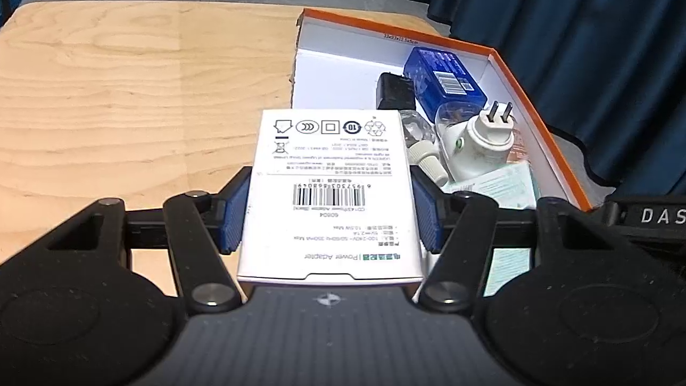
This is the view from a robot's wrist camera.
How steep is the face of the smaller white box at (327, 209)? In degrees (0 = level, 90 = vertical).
14 degrees

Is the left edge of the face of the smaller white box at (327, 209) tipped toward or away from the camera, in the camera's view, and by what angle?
2 degrees away

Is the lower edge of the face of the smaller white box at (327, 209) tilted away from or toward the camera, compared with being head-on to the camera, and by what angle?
32 degrees toward

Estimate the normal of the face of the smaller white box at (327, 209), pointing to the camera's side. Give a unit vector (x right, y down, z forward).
[0.00, -0.57, -0.82]

